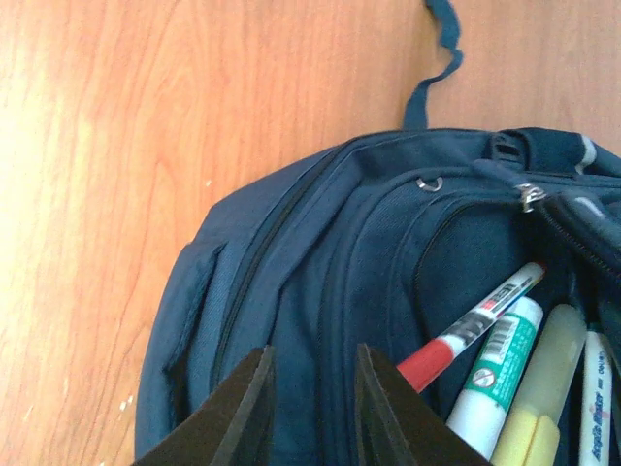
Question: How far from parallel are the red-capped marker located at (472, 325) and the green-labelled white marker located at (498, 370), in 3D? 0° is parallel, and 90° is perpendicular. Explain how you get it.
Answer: Ends: right (539, 264); left (408, 382)
Axis, left to right (right, down, forward): [0.75, -0.31, 0.58]
Other ends: upper (527, 297); lower (467, 447)
Other axis, lower to upper: [0.57, -0.67, 0.47]
Result: 24°.

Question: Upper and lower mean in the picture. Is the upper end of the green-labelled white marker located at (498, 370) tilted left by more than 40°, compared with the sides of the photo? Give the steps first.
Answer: Ends: upper (527, 297); lower (467, 447)
Result: No.

